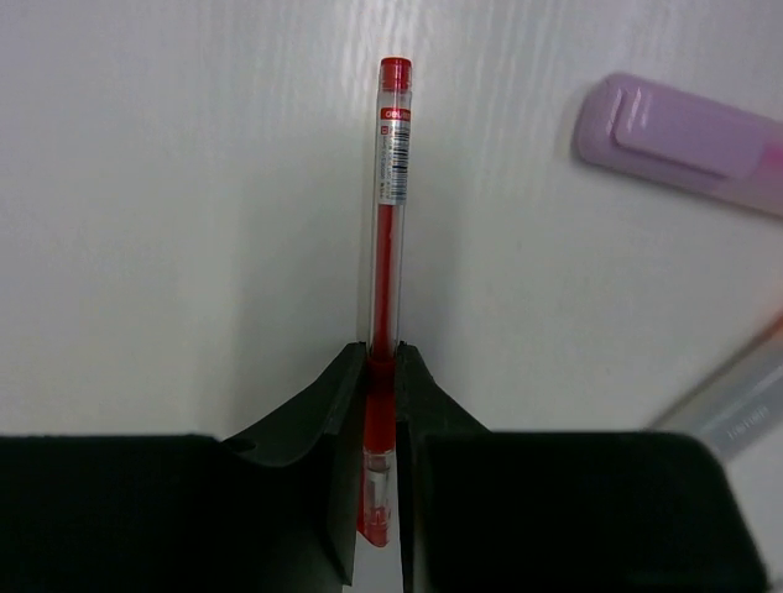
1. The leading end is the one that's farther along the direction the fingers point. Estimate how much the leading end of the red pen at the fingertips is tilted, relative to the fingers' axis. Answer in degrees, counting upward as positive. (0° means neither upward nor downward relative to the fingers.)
50
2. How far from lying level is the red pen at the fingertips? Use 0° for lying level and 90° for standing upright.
5 degrees
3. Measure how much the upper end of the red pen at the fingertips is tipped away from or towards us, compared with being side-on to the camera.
13 degrees towards us
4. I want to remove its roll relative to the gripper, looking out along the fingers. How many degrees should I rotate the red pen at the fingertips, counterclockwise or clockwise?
Turn it 4 degrees counterclockwise
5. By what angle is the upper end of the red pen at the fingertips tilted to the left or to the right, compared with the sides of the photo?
2 degrees to the right
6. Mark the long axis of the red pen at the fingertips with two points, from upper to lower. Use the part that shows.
(x=395, y=57) and (x=374, y=546)
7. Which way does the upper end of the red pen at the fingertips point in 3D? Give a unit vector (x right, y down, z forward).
[0.04, -0.98, -0.17]
